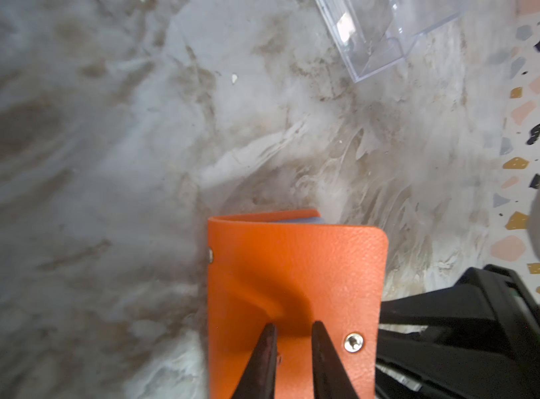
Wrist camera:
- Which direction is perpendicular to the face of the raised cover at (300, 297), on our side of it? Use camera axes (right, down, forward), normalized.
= (-0.06, 0.13, -0.99)
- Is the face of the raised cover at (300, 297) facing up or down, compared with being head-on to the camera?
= down
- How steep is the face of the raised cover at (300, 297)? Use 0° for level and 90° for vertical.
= 36°
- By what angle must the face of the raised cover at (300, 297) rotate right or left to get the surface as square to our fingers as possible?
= turn it 2° left
